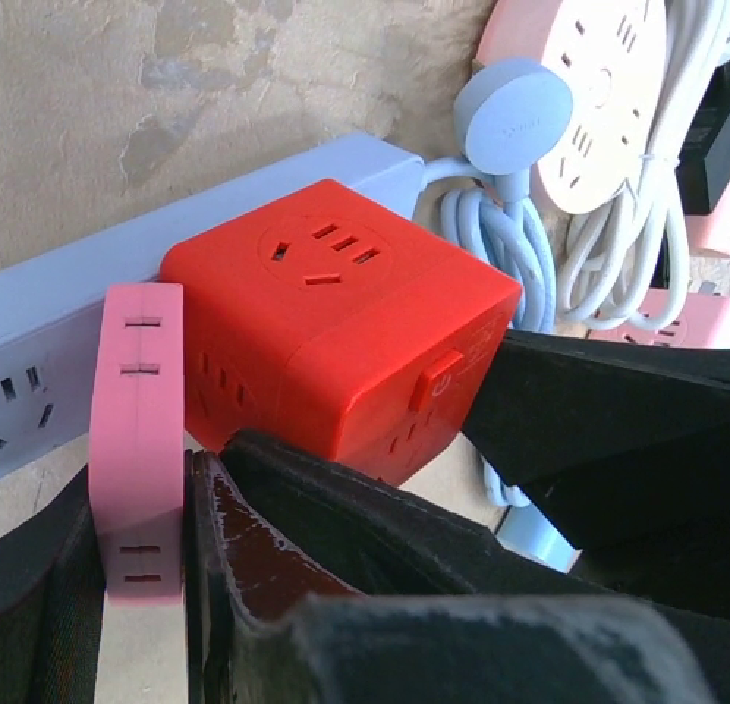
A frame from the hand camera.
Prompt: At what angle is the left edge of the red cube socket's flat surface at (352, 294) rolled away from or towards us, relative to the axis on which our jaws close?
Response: Away by 2 degrees.

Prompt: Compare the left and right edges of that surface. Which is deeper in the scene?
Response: Right.

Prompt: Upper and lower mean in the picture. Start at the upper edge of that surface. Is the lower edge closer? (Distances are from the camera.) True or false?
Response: True.

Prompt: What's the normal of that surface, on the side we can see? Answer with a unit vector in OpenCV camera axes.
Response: x=0.18, y=-0.69, z=-0.70

